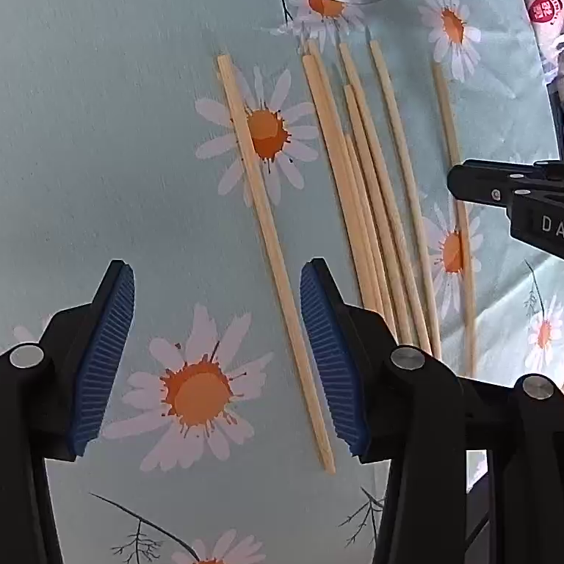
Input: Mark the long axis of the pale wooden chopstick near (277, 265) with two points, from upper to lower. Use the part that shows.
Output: (221, 54) and (329, 473)
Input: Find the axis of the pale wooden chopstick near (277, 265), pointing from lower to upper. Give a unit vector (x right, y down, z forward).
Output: (-0.24, -0.93, -0.29)
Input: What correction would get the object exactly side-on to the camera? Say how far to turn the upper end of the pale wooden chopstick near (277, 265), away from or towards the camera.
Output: Turn it 19 degrees away from the camera
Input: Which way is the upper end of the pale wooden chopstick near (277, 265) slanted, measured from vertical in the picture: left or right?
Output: Left
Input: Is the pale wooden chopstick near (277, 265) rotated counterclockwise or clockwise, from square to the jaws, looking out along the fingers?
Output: Counterclockwise
